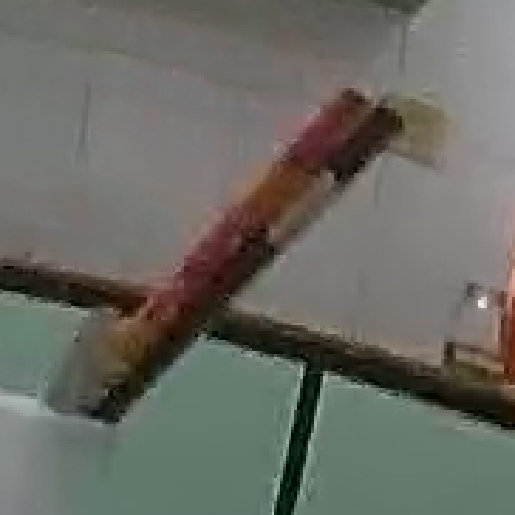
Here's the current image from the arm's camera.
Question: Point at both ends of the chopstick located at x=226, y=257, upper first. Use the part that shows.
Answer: x=384, y=102 and x=69, y=419

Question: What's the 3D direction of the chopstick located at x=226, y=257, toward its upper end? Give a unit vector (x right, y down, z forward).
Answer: x=0.68, y=-0.73, z=-0.06

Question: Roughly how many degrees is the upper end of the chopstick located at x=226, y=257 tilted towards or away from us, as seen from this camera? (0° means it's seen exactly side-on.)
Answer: 4 degrees towards us

